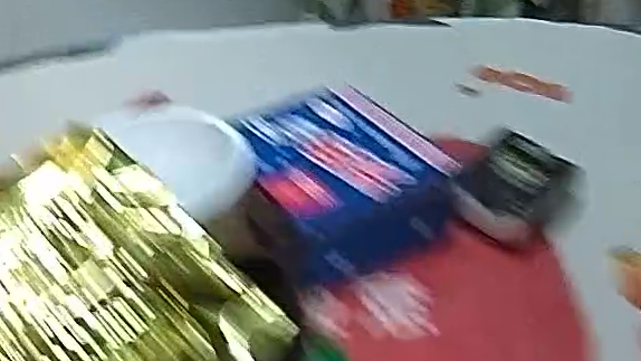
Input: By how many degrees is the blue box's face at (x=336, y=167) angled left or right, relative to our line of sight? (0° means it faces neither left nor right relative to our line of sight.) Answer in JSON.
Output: {"direction": "left", "degrees": 1}
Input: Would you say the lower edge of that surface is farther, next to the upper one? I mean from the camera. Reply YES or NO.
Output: NO
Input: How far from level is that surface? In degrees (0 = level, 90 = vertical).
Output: 1°.
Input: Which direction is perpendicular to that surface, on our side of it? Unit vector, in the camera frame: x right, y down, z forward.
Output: [-0.03, -0.79, -0.61]
